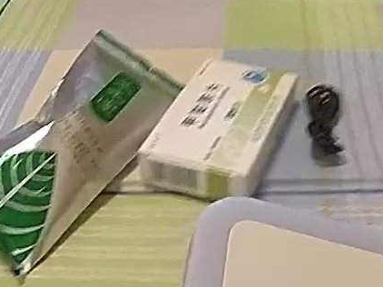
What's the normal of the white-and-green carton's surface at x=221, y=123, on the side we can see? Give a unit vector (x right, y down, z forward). x=-0.02, y=-0.79, z=-0.62
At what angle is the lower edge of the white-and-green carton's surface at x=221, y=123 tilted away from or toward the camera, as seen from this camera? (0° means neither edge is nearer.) Toward the camera by 54 deg
